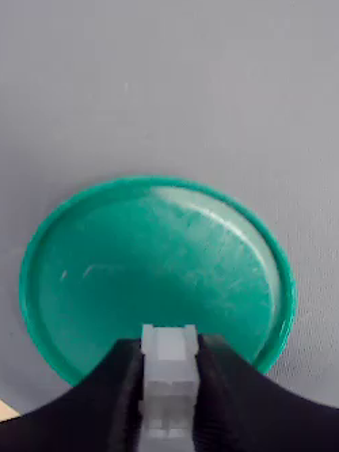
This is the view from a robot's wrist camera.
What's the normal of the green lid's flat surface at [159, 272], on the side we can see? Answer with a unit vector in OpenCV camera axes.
(-0.07, 0.18, -0.98)
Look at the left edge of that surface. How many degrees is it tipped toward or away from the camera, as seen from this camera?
6° away
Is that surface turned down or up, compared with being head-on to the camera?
down
